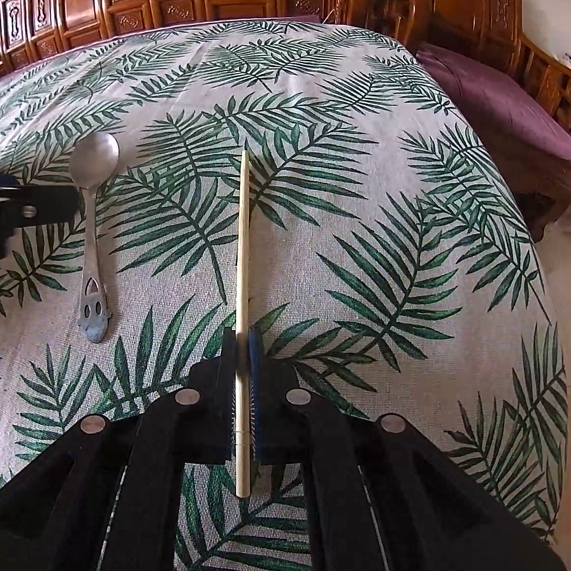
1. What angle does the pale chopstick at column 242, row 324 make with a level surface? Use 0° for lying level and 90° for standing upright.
2°.
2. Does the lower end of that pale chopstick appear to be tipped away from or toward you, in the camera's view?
Toward me.
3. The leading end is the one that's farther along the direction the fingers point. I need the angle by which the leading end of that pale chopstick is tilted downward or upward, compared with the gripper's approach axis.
Upward by 45°.
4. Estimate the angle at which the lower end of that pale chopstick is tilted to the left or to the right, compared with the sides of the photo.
0°.
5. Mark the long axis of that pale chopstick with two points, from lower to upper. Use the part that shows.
column 242, row 497 and column 243, row 149
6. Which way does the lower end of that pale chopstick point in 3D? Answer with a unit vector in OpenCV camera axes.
[0.06, 0.90, -0.44]
